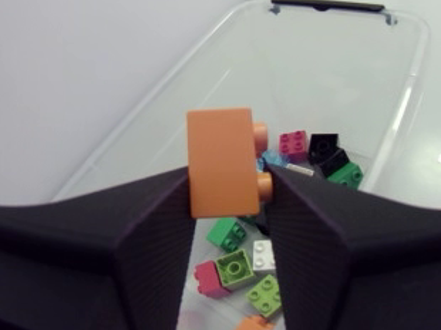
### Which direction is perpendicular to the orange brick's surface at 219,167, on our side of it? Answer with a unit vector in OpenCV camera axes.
(0.04, -0.05, -1.00)

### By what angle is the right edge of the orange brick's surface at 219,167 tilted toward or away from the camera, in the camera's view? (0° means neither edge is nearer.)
2 degrees away from the camera

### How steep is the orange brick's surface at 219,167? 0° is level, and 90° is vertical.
39 degrees

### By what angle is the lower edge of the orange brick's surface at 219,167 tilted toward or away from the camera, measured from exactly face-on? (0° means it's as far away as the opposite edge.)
2 degrees toward the camera

